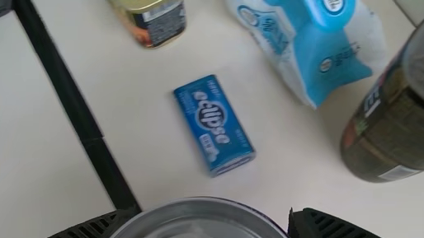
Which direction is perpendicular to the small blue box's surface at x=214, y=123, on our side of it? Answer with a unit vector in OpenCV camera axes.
x=-0.07, y=-0.45, z=-0.89
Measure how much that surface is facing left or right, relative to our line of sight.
4 degrees left
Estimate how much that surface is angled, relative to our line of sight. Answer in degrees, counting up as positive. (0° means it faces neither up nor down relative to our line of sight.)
26
